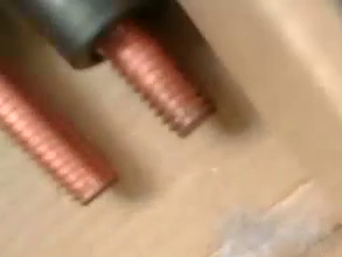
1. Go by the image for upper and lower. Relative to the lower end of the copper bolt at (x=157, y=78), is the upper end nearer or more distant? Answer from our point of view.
More distant
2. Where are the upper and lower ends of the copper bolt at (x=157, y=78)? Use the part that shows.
(x=112, y=28) and (x=198, y=125)
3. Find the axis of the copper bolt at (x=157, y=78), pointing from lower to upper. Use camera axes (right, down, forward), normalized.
[-0.65, -0.75, 0.09]
